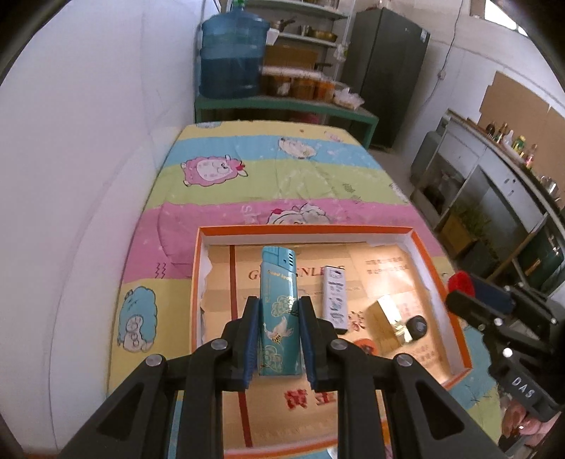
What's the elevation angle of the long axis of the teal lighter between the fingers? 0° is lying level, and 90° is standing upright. 1°
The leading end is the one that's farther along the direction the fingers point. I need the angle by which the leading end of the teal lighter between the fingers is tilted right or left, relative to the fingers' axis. 1° left
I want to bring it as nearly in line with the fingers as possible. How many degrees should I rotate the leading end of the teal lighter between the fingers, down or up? turn it 36° down
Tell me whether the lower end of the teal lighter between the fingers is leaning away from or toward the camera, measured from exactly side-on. toward the camera
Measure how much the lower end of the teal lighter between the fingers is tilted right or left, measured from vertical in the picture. 1° right
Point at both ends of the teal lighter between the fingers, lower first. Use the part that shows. (280, 376) and (277, 246)
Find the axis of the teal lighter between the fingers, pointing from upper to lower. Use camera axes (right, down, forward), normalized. x=0.03, y=0.73, z=-0.68
